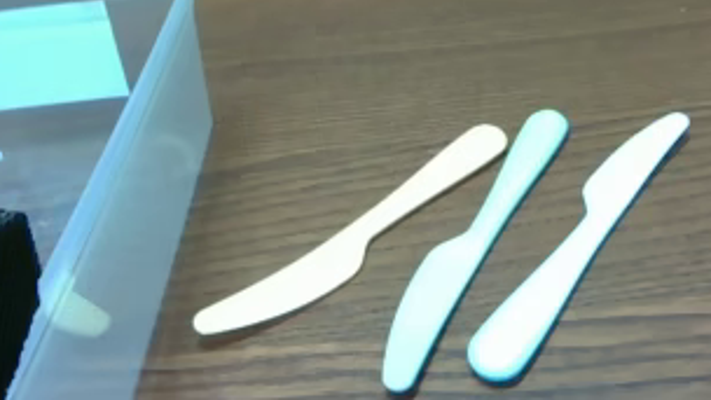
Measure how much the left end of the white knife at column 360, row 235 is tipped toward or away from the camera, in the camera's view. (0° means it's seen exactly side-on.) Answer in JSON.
{"direction": "toward", "degrees": 24}
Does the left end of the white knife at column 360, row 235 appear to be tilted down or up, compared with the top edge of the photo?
down
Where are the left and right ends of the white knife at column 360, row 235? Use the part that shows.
column 207, row 350 and column 500, row 129
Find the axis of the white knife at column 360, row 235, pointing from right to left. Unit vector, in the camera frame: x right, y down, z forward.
(-0.75, 0.52, -0.41)
